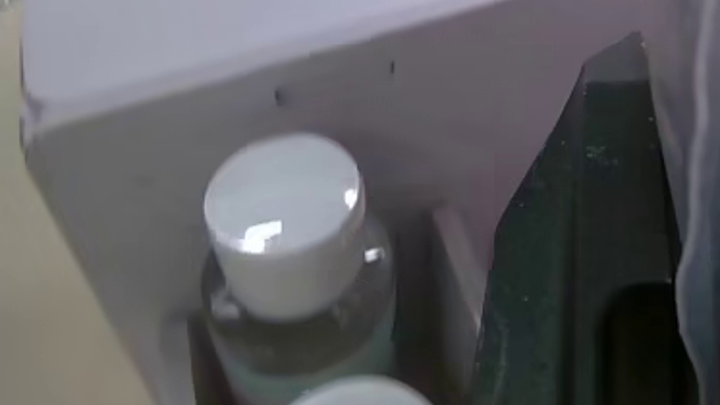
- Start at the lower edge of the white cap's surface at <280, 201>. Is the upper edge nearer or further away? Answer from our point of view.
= Further away
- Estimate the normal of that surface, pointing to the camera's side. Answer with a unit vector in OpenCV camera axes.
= x=-0.01, y=-0.53, z=-0.85
